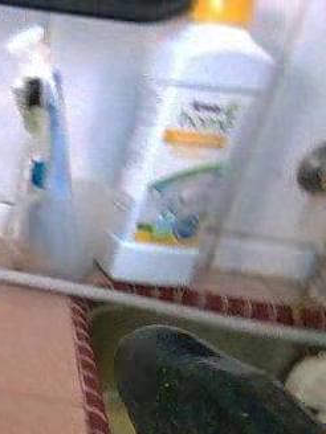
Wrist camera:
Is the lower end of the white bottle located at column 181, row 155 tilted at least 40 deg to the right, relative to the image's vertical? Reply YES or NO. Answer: NO
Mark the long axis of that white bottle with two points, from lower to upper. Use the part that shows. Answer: column 142, row 285 and column 228, row 0
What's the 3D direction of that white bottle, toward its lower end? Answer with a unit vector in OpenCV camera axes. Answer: x=-0.23, y=0.95, z=0.19
